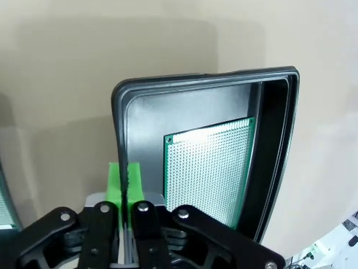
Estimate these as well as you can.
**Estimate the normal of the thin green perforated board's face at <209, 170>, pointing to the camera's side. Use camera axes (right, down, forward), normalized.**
x=0.37, y=0.39, z=-0.84

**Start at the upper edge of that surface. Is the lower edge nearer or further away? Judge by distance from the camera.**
Further away.

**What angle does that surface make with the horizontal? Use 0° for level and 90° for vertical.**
2 degrees.

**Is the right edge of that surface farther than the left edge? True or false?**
True.

